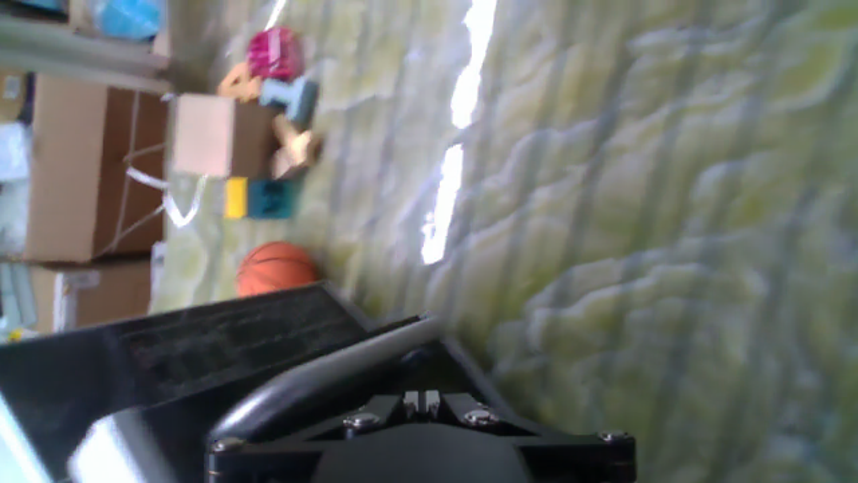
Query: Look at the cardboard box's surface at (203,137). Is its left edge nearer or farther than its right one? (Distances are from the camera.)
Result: Farther.
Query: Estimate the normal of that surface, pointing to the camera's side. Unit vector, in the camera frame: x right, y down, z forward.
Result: (-0.46, 0.07, -0.89)
